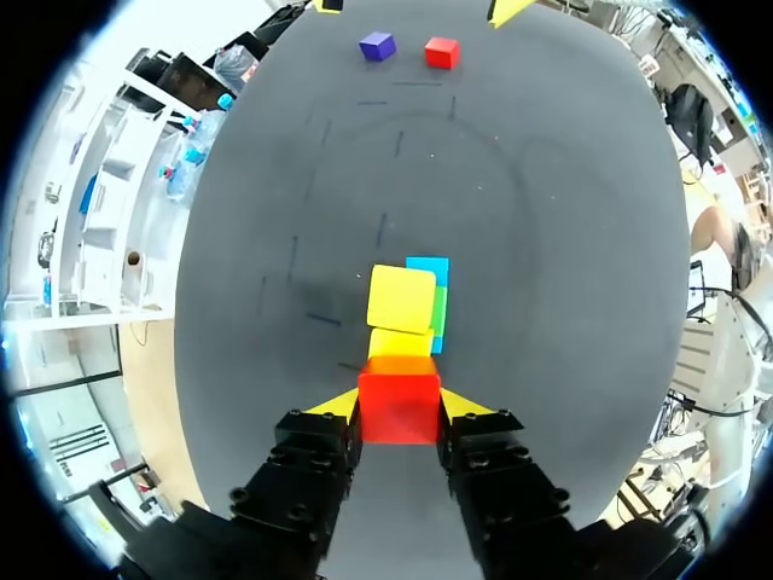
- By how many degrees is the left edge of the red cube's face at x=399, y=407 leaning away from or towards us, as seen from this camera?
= 1 degree away from us
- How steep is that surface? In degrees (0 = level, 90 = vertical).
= 8 degrees
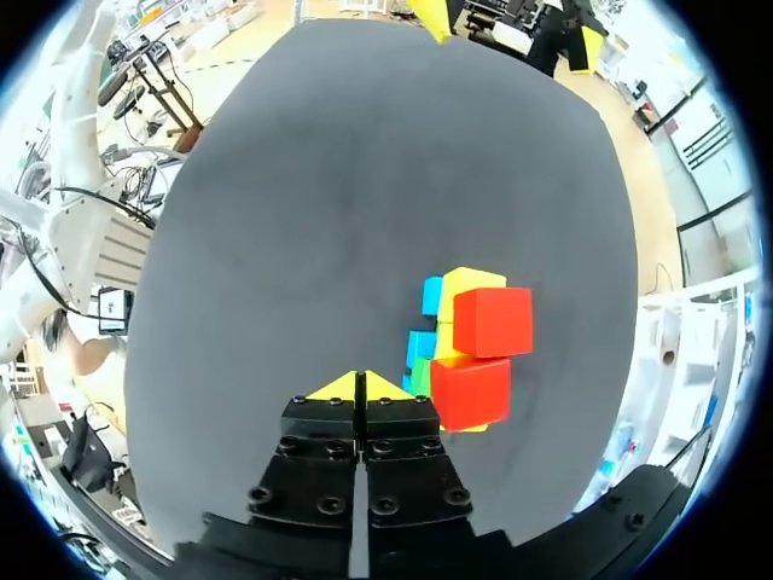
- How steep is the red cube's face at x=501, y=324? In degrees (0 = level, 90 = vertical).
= 1 degree
